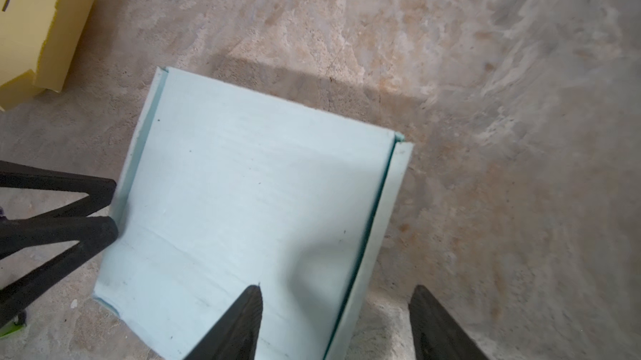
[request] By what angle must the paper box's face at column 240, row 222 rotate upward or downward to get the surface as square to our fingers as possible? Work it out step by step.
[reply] Normal (right, down, forward): [-0.35, -0.05, -0.93]
Fingers: [0.03, -0.51, 0.86]
Result: Turn it 34 degrees downward
